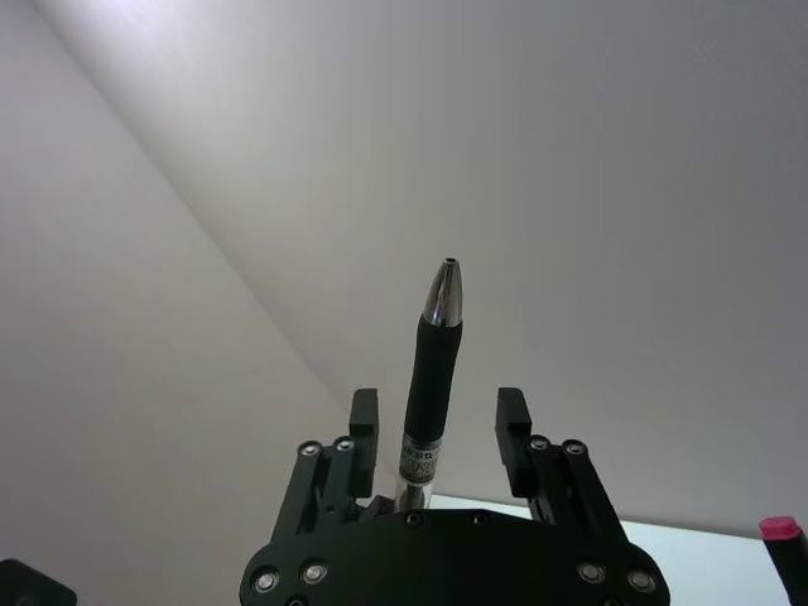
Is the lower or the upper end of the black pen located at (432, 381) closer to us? upper
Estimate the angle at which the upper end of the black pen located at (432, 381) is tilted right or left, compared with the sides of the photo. 9 degrees right
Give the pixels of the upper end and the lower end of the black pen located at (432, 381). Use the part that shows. (452, 258) and (410, 512)
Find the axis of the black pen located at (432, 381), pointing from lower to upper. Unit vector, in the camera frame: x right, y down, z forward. x=0.10, y=-0.88, z=-0.47
